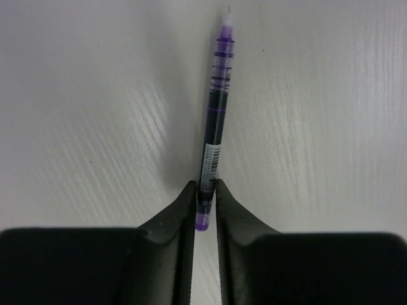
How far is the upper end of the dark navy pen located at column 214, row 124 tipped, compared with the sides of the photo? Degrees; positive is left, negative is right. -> -7
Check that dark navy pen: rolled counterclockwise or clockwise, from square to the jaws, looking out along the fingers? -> Clockwise
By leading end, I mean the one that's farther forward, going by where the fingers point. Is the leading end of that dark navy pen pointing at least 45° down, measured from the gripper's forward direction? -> No
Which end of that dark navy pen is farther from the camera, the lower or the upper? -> The lower end
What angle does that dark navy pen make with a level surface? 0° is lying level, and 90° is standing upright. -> 2°
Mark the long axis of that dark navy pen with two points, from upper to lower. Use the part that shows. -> column 229, row 6 and column 200, row 230
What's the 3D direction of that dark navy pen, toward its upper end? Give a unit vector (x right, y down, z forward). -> (0.11, -0.93, -0.34)
